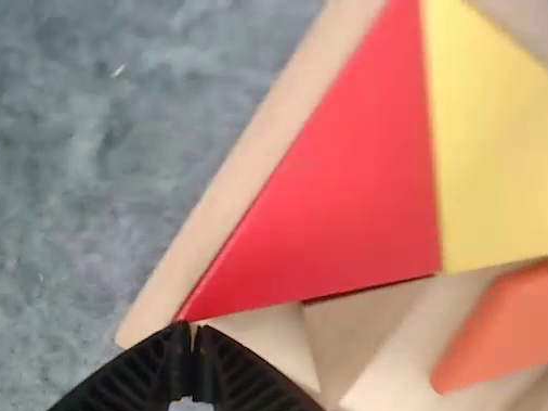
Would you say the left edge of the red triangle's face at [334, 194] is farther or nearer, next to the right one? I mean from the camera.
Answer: Nearer.
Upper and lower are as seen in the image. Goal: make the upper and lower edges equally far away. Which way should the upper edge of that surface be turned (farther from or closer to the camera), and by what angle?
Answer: Turn it farther from the camera by 11°.
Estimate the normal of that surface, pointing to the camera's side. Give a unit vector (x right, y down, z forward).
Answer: x=0.11, y=0.20, z=-0.97
